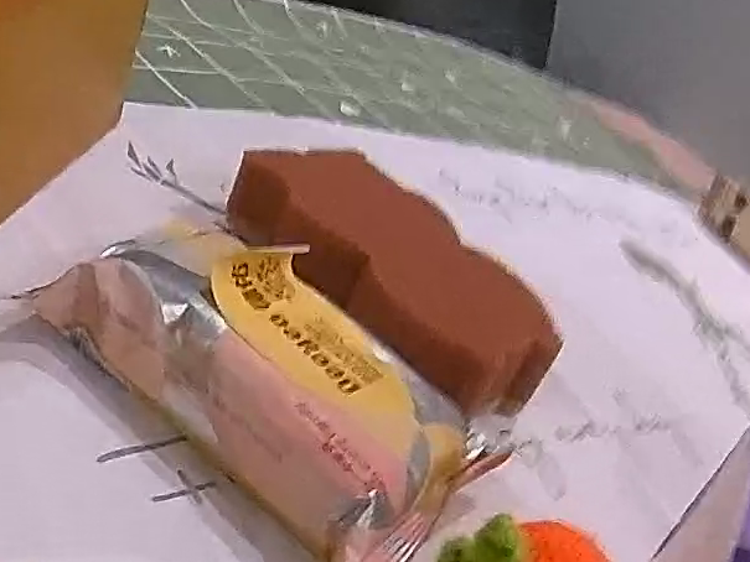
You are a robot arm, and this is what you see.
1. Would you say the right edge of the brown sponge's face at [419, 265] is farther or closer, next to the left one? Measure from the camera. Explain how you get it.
Normal (right, down, forward): x=0.38, y=-0.80, z=-0.45
Result: Farther.
